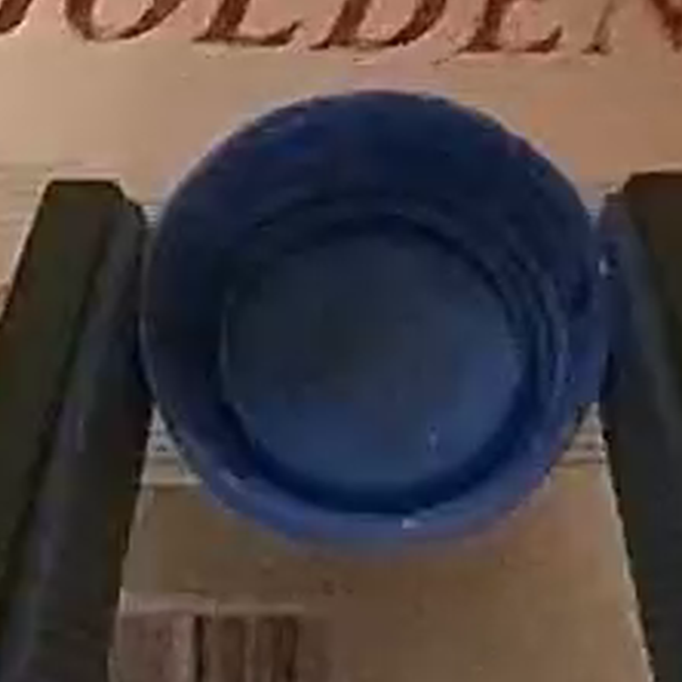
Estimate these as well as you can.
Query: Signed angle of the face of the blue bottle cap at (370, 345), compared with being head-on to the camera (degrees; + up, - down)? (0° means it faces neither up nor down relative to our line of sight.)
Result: -5
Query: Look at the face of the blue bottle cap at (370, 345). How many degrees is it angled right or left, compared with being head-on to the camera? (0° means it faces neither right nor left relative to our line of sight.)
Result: 3° left
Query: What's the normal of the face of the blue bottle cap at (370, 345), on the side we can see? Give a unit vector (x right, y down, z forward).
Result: [-0.07, 0.08, -0.99]
